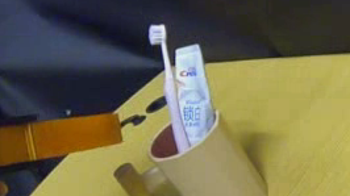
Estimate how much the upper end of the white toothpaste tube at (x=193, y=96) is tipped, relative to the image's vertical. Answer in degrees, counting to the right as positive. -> -7
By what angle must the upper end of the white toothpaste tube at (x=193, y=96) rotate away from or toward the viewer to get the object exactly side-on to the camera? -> Turn it toward the viewer by 17 degrees
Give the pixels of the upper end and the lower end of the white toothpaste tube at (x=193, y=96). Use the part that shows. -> (x=188, y=46) and (x=201, y=146)
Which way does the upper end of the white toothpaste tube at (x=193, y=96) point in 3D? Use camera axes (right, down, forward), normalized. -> (-0.11, -0.95, 0.29)
